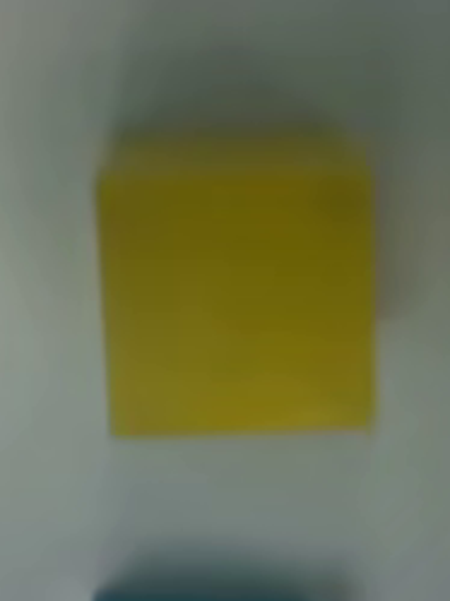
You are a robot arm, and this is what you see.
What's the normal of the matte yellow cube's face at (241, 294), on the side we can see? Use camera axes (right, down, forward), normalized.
(0.04, 0.20, -0.98)
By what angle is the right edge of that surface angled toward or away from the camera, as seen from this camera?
3 degrees away from the camera
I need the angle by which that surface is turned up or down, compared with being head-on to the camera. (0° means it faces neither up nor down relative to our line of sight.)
11 degrees down
